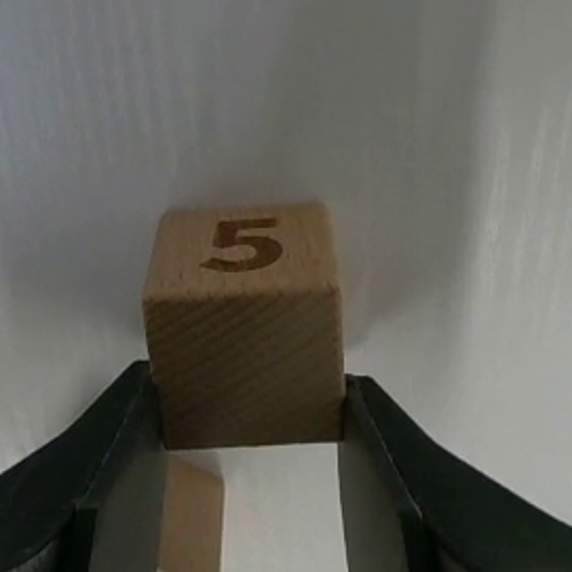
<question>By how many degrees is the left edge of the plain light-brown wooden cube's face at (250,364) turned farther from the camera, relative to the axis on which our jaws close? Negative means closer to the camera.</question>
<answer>2</answer>
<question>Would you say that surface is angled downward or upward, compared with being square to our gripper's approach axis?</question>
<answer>up</answer>
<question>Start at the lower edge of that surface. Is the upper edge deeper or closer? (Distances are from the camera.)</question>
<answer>closer</answer>
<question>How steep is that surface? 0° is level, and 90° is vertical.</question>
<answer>4 degrees</answer>
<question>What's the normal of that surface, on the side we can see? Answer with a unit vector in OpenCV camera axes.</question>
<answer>(0.00, 0.45, -0.89)</answer>
